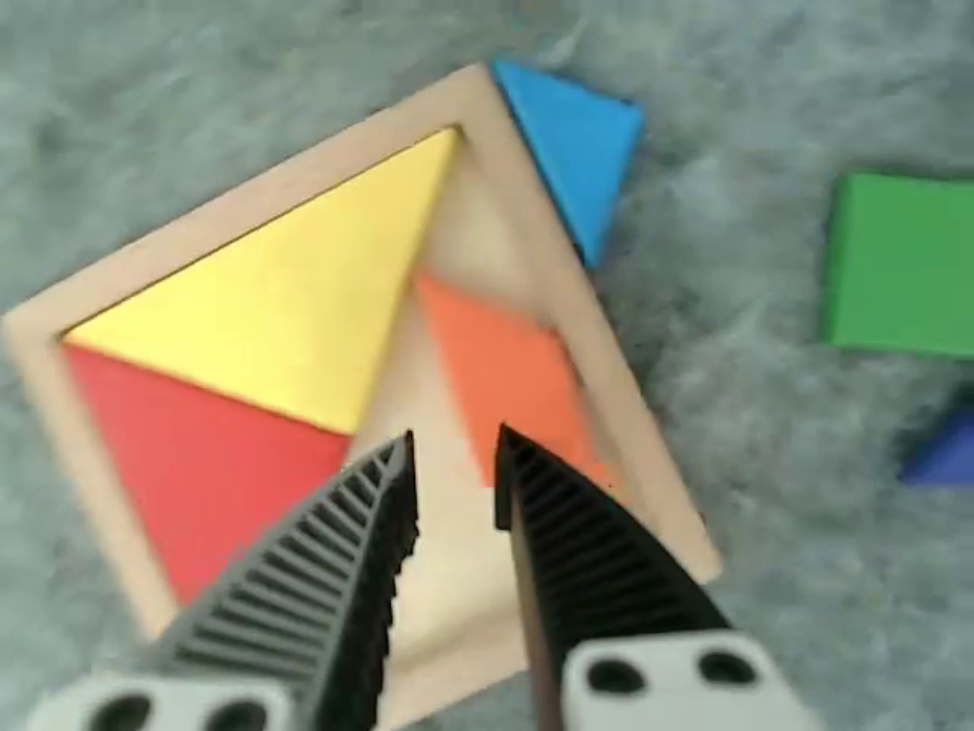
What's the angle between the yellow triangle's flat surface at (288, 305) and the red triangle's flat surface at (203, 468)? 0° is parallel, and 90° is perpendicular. 3 deg
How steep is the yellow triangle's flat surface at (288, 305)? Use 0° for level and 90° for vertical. 3 deg
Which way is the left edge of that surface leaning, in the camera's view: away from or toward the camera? Away
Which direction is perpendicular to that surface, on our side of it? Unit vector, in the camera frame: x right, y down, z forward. (-0.07, 0.08, -0.99)
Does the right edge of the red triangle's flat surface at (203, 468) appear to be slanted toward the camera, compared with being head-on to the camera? Yep
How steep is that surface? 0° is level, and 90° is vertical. 1 deg
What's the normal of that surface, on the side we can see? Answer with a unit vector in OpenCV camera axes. (-0.08, 0.03, -1.00)
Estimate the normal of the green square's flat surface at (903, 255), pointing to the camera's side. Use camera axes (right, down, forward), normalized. (-0.22, 0.03, -0.97)
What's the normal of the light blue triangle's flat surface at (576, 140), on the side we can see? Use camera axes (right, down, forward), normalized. (-0.18, 0.14, -0.97)
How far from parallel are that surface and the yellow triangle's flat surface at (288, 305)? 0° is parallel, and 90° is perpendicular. 8 deg
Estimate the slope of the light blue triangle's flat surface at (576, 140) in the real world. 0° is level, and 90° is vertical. 8 deg
